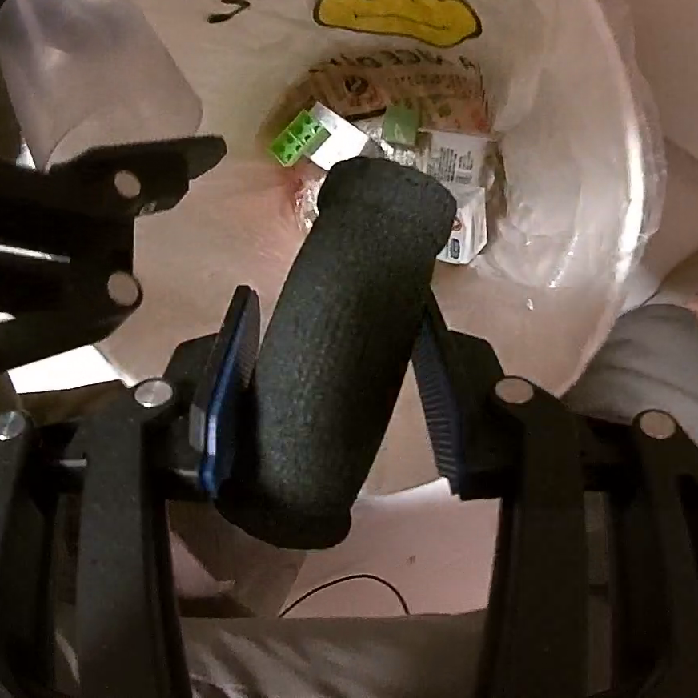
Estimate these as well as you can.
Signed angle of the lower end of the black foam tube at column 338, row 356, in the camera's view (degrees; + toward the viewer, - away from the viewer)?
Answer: 4
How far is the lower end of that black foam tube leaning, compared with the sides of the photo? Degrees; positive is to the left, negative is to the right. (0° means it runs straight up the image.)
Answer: 17
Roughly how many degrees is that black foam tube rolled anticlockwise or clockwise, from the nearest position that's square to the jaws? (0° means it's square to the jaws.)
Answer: clockwise by 21°
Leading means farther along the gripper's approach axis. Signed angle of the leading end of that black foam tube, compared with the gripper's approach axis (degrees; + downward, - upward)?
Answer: -52
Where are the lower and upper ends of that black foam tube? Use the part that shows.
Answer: column 275, row 545 and column 395, row 163
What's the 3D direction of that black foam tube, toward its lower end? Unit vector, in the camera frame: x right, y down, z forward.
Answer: [-0.28, 0.96, -0.07]
